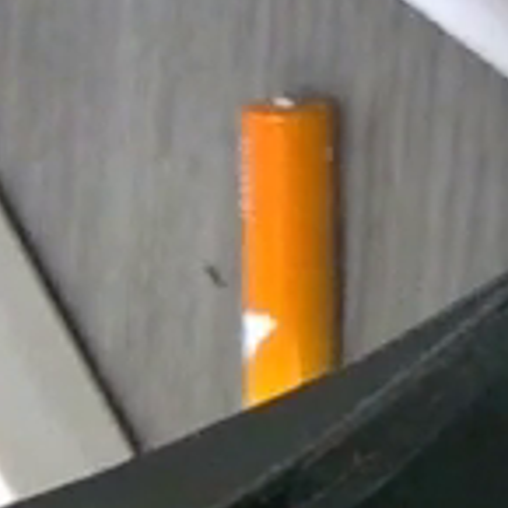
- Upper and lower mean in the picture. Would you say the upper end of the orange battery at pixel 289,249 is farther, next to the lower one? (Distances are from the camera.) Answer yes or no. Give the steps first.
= Ends: upper 288,99; lower 290,402
Axis, lower to upper (right, down, forward): [-0.03, -0.97, -0.24]
Result: no
